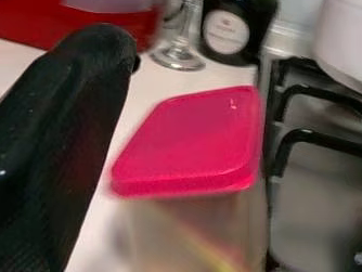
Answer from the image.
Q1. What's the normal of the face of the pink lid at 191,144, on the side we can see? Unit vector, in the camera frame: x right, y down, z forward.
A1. (-0.19, -0.88, -0.43)

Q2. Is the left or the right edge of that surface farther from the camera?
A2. Left

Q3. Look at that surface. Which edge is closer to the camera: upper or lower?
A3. Lower

